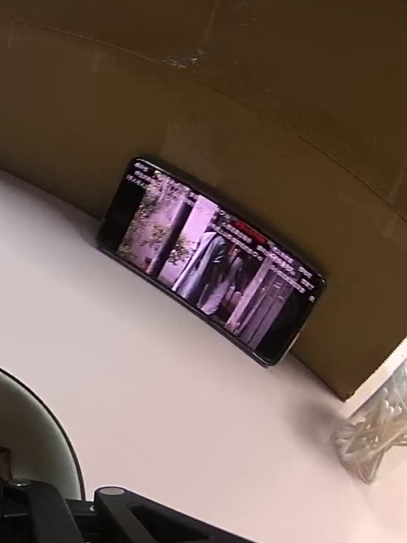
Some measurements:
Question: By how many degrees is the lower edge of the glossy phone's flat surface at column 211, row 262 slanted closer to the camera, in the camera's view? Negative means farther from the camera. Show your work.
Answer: Normal (right, down, forward): [-0.12, 0.10, -0.99]
Result: -5

